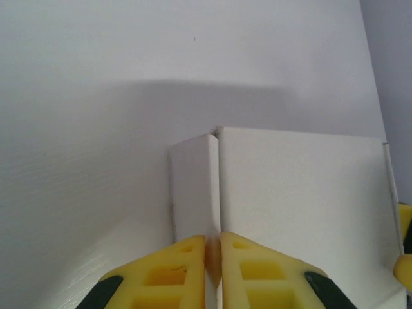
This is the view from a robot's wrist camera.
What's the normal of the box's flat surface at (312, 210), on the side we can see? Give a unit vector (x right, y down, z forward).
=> [0.54, -0.11, -0.83]
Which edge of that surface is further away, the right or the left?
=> the right edge
